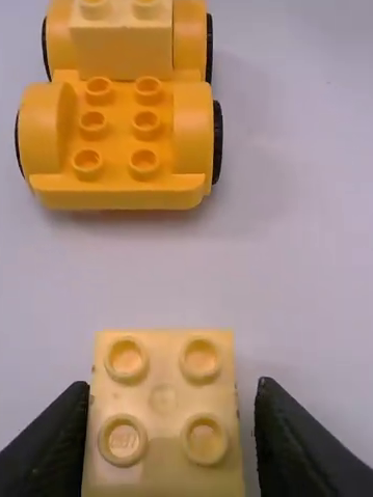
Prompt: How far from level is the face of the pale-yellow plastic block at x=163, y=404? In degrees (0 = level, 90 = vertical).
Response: 6°.

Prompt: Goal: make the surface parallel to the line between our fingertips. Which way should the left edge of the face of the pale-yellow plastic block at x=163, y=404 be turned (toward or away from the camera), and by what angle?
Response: Turn it toward the camera by 2°.

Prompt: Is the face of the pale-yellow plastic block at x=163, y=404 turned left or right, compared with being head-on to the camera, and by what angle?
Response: Left by 4°.

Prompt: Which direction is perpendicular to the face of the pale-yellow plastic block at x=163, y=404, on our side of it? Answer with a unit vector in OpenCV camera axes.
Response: [-0.02, -0.43, -0.90]

